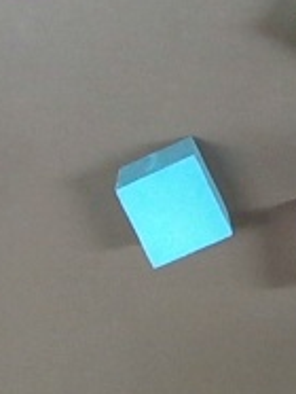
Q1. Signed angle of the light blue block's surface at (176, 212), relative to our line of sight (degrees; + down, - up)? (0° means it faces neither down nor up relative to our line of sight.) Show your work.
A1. Normal (right, down, forward): [-0.01, 0.29, -0.96]
Result: 18

